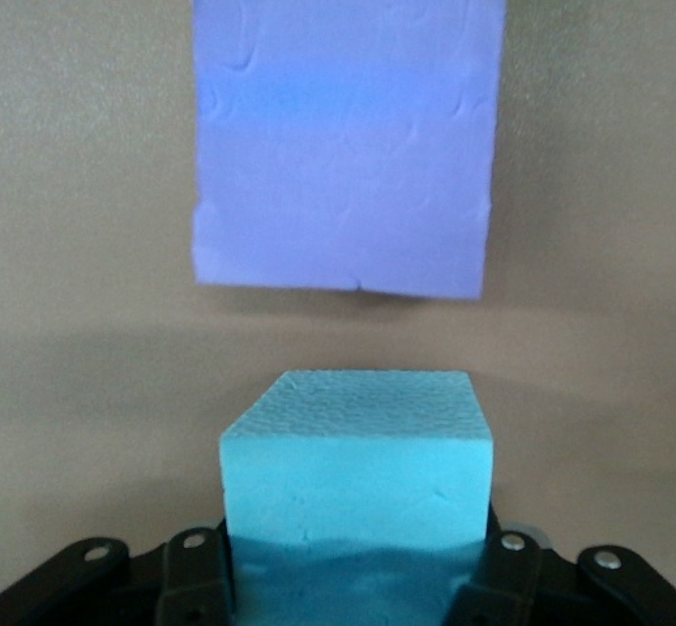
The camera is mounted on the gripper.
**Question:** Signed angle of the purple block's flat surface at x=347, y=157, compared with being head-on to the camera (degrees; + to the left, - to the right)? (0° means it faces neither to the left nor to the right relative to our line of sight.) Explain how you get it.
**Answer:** Normal (right, down, forward): x=-0.15, y=0.17, z=-0.97
Result: 7

